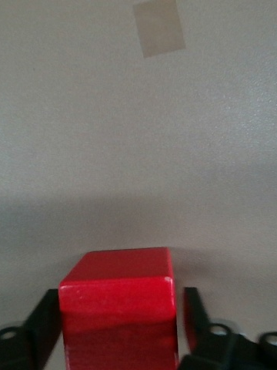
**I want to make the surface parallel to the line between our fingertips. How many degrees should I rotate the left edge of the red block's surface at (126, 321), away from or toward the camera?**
Turn it 1 degree toward the camera

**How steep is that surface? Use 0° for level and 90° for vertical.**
1 degree

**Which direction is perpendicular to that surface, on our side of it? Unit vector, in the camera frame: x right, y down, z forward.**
[-0.04, 0.04, -1.00]

